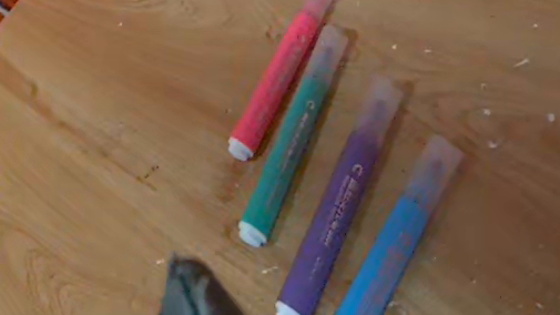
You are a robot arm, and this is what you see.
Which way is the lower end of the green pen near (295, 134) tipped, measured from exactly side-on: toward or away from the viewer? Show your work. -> Ends: lower (249, 243); upper (339, 28)
Axis, upper to lower (right, down, forward): x=-0.41, y=0.83, z=-0.39
Result: Toward
